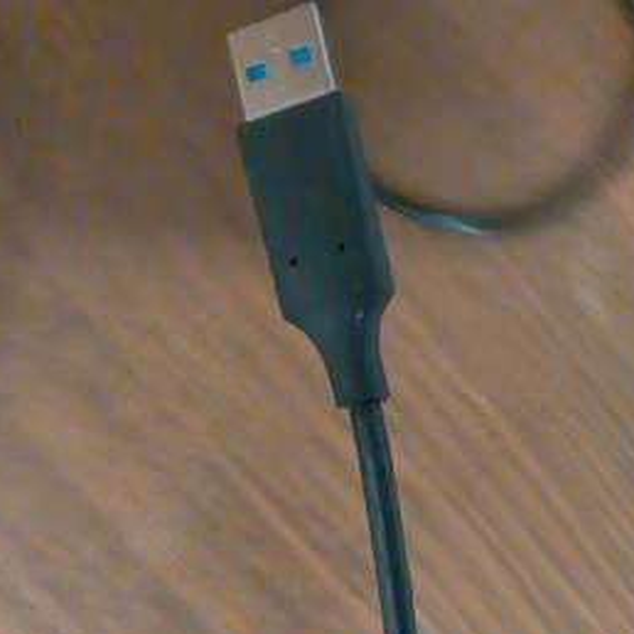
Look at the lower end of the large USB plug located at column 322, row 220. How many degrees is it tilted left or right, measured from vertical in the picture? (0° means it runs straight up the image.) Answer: 14 degrees right.
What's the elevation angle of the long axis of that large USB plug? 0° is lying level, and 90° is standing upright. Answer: 0 degrees.
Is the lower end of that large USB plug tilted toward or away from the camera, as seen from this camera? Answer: Toward.
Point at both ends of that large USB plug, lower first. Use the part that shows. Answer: column 366, row 403 and column 271, row 11
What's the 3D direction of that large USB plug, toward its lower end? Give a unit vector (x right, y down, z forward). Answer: [0.22, 0.96, -0.18]
